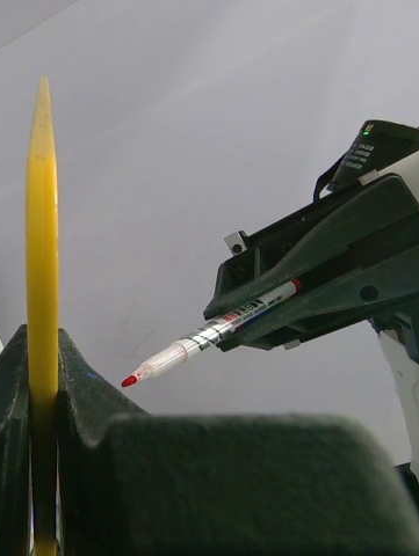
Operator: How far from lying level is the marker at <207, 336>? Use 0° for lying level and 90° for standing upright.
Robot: 50 deg
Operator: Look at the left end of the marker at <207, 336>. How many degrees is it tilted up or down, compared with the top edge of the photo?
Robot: 30 deg down
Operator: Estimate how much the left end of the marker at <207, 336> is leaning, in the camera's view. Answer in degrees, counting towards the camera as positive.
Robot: 44
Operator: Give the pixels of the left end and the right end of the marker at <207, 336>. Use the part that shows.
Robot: <121, 385> and <300, 283>
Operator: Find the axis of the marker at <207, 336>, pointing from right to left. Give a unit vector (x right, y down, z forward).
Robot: [-0.63, 0.32, -0.71]
